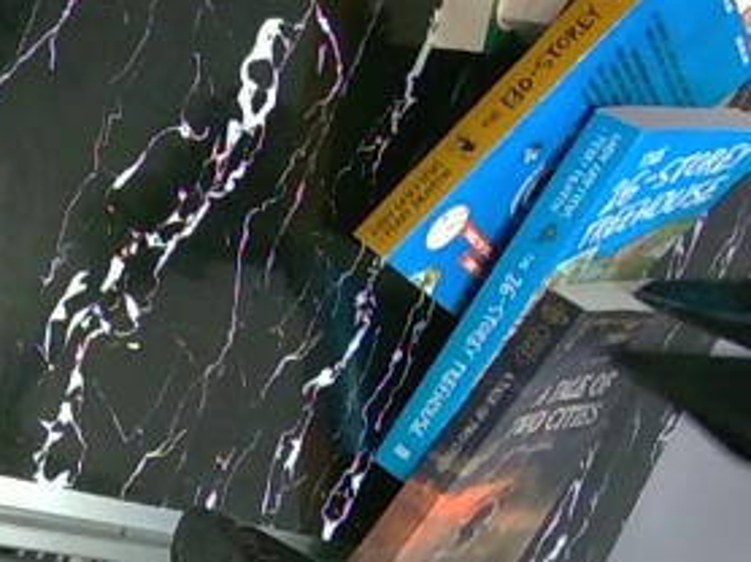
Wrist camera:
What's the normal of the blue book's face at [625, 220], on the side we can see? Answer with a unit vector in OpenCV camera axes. [0.69, 0.57, -0.45]
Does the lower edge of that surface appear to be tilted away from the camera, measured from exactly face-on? yes
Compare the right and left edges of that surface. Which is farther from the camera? right
